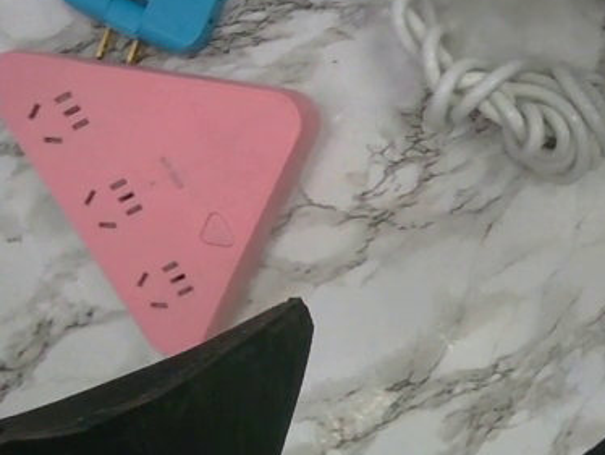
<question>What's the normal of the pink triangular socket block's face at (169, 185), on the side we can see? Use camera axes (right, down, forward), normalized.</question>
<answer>x=-0.27, y=0.16, z=-0.95</answer>
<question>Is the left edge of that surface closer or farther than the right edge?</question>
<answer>farther</answer>
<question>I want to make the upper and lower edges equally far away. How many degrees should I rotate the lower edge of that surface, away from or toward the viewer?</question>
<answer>turn it toward the viewer by 7 degrees</answer>
